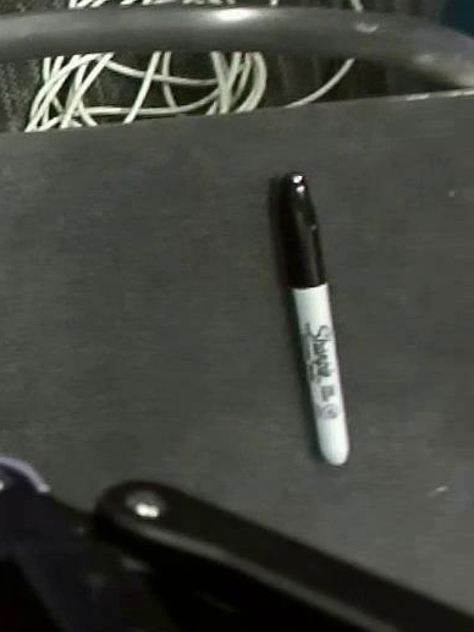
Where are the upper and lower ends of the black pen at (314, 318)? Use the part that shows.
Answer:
(290, 174) and (338, 464)
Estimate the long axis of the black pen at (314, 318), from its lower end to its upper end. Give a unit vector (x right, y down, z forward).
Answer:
x=-0.15, y=-0.95, z=-0.29
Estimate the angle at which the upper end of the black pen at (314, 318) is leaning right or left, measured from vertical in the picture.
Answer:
Left by 9°.
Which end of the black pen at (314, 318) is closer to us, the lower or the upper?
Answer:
The upper end.
